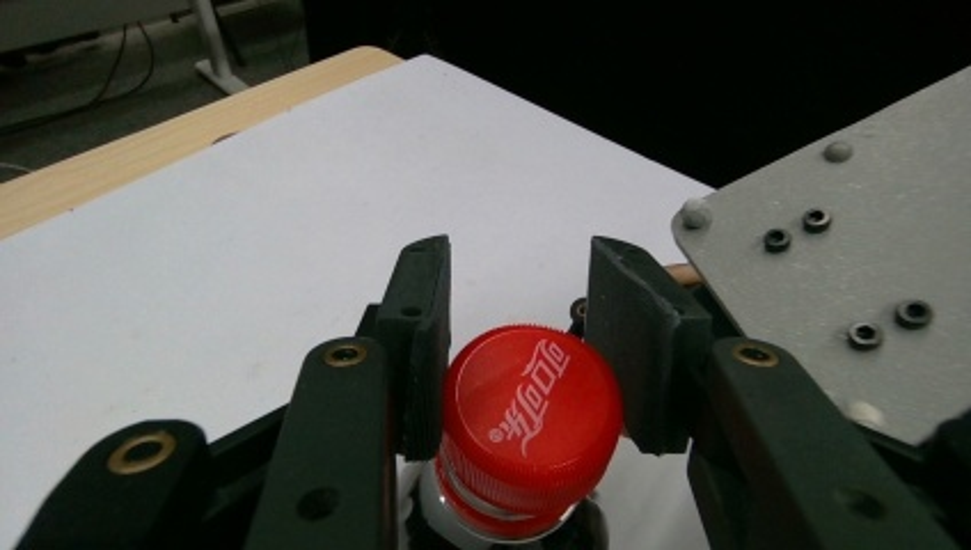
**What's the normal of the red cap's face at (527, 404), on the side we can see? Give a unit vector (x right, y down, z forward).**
[0.03, -0.62, -0.79]

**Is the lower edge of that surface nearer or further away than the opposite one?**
nearer

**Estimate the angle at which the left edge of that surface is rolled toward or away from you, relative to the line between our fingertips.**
toward by 2 degrees

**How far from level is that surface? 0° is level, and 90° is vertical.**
5 degrees

